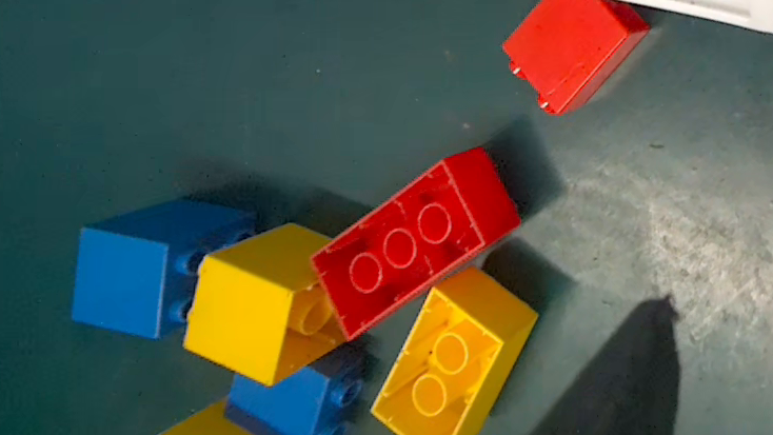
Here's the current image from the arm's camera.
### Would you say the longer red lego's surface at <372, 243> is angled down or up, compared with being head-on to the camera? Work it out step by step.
Normal (right, down, forward): [-0.67, 0.13, -0.73]
Result: down

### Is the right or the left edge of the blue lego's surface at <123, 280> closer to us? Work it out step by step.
Normal (right, down, forward): [-0.65, 0.26, -0.72]
Result: right

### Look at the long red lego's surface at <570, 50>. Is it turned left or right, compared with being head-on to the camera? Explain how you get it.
Normal (right, down, forward): [-0.67, 0.23, -0.71]
Result: left

